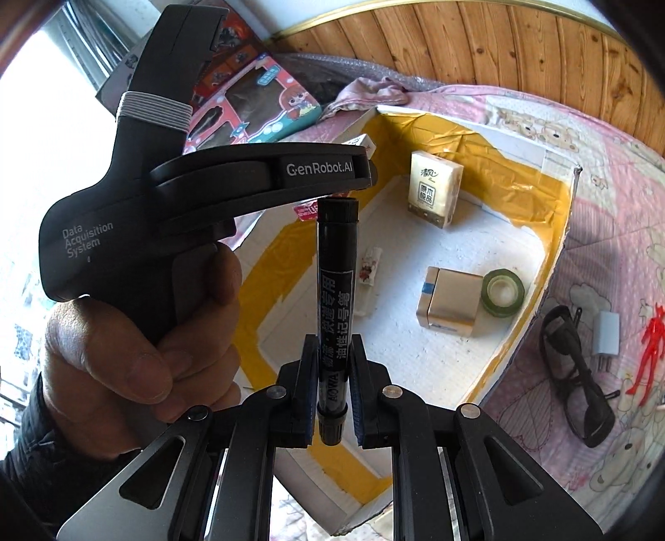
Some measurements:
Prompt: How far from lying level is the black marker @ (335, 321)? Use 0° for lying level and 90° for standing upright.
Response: 43 deg

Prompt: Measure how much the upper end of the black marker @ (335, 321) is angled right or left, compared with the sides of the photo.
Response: 2 deg right

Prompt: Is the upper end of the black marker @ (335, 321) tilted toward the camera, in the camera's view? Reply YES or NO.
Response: YES

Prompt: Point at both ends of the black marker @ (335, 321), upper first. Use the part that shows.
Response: (338, 197) and (329, 445)

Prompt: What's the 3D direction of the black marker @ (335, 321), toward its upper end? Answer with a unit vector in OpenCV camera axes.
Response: [0.02, -0.94, -0.34]

